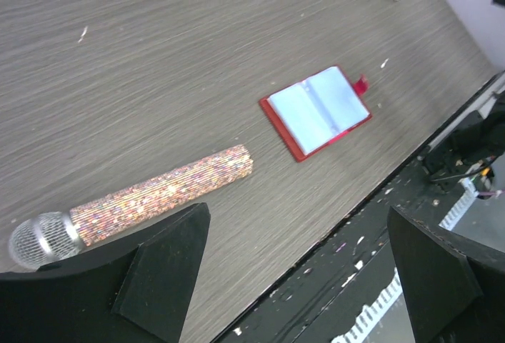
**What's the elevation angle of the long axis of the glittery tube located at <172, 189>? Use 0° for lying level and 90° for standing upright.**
1 deg

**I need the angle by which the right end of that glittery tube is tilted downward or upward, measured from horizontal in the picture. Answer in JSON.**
{"direction": "up", "degrees": 24}

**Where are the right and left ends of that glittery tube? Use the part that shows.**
<250, 155> and <76, 230>

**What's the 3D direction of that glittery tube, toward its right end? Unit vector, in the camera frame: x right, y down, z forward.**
(0.85, -0.40, 0.35)

